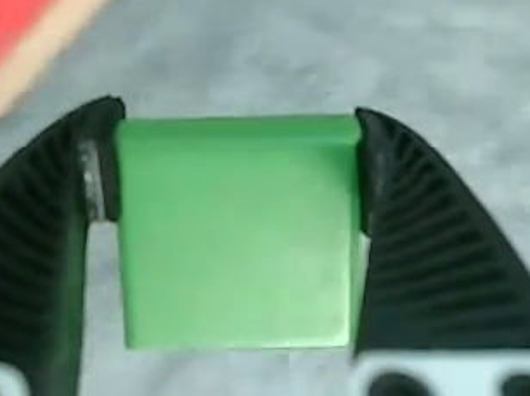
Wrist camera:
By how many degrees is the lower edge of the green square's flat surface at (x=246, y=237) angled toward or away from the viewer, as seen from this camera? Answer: 28 degrees away
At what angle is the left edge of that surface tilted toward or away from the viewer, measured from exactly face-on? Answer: 2 degrees away
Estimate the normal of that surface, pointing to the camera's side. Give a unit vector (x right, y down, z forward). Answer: (0.00, 0.42, -0.91)
